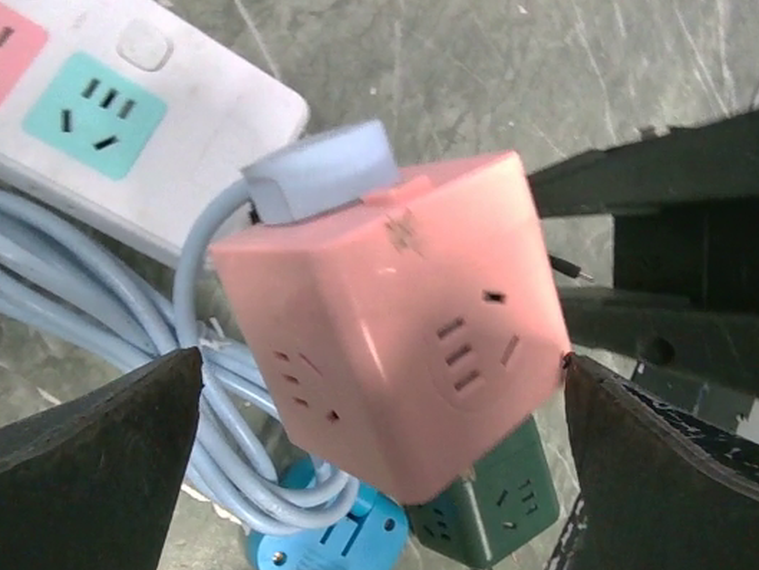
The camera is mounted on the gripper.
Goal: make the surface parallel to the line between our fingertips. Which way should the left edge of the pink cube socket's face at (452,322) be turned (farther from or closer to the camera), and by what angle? turn it farther from the camera by 38 degrees
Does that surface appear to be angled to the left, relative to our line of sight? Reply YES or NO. NO
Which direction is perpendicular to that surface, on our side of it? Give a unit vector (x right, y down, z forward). (0.57, 0.04, -0.82)
